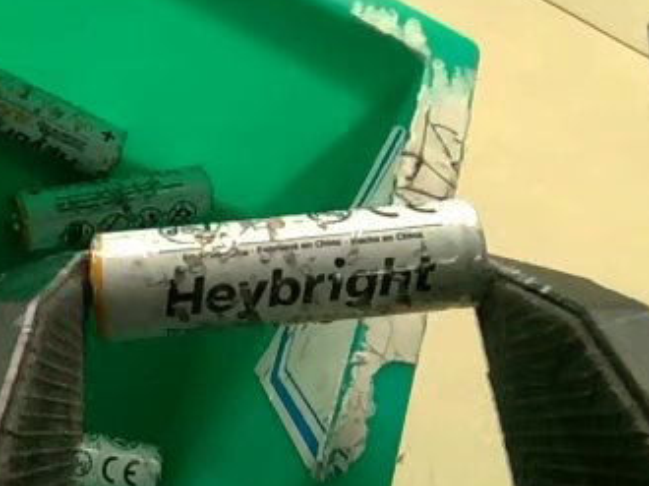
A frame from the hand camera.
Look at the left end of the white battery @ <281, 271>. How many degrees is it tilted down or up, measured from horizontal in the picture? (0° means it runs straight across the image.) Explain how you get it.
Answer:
Ends: left <91, 286>; right <486, 255>
Result: down by 4°
